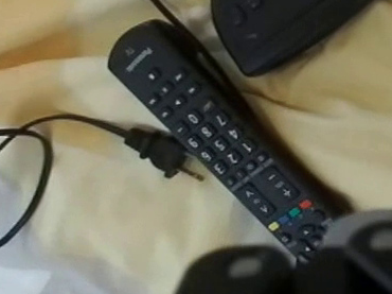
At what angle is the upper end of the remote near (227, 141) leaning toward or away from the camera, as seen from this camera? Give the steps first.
Ends: upper (124, 33); lower (324, 242)
Axis, lower to upper (right, down, forward): (-0.67, -0.74, -0.02)
Result: toward the camera by 2 deg
